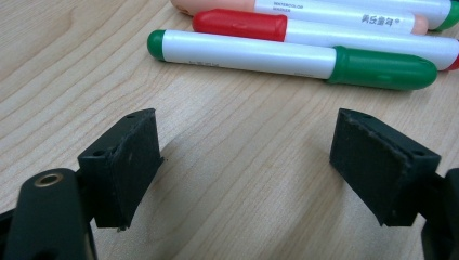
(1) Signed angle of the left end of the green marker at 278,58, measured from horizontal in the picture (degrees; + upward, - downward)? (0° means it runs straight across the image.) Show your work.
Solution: Ends: left 147,43; right 435,77
Result: 7
